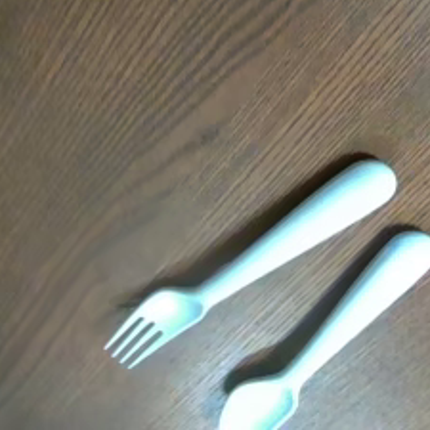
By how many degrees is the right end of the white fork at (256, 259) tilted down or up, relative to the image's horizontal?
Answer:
Up by 33°
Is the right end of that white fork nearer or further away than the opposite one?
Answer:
Nearer
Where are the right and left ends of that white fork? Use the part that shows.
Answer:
(392, 170) and (109, 355)
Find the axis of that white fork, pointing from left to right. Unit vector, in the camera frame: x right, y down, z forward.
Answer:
x=0.69, y=-0.49, z=-0.53
